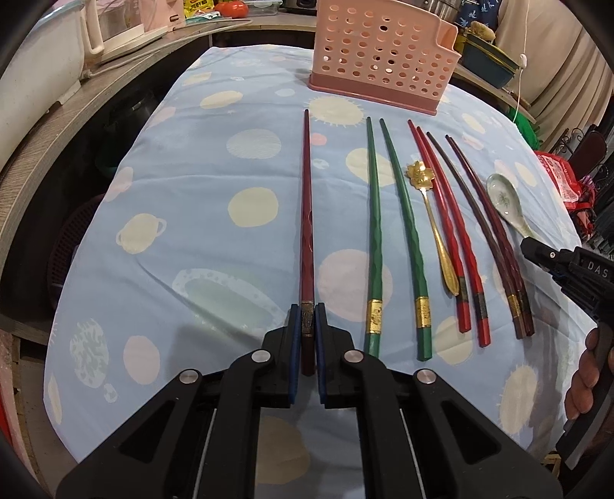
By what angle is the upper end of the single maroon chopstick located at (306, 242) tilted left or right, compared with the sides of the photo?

0°.

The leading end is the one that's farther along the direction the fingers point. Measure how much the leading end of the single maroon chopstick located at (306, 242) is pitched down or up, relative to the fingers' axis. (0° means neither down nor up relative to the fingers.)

46° up.

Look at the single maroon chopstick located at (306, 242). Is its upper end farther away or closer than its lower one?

Farther away.

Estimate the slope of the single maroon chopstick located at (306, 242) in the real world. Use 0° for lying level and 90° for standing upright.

2°.

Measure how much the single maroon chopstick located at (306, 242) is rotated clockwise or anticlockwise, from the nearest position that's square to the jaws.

1° anticlockwise.

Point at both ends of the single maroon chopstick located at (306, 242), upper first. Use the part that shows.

(305, 109) and (308, 375)

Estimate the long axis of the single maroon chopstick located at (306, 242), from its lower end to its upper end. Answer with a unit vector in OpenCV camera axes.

[-0.01, -0.88, 0.48]

